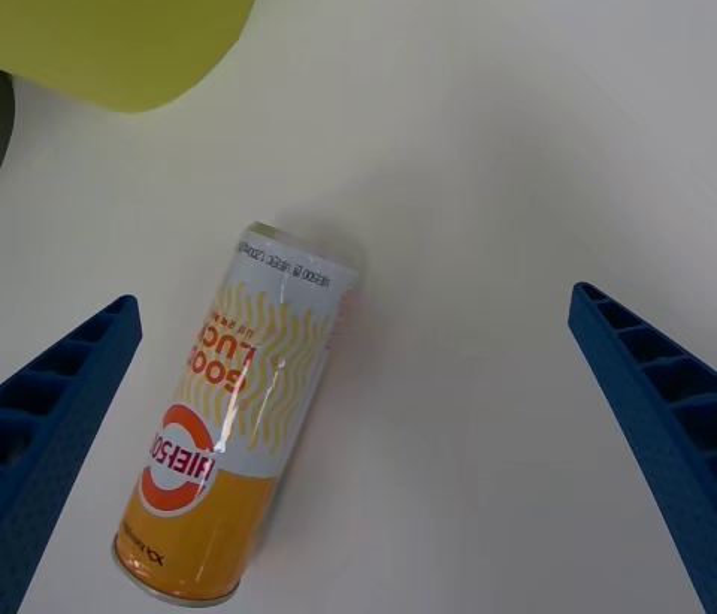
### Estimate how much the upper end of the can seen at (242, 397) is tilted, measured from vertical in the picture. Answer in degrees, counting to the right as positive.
21

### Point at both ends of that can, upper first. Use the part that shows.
(303, 240) and (164, 599)

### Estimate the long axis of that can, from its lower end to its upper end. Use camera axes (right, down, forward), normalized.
[0.35, -0.94, -0.04]

